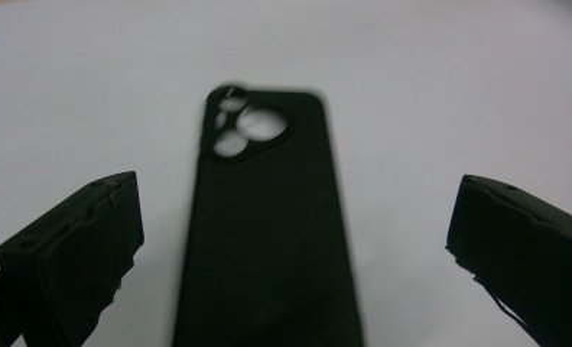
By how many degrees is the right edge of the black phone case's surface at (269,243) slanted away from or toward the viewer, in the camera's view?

4° away

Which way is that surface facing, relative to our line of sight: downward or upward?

up

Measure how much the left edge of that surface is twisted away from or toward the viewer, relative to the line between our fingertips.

3° toward

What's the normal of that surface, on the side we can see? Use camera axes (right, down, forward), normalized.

[0.11, -0.56, -0.82]

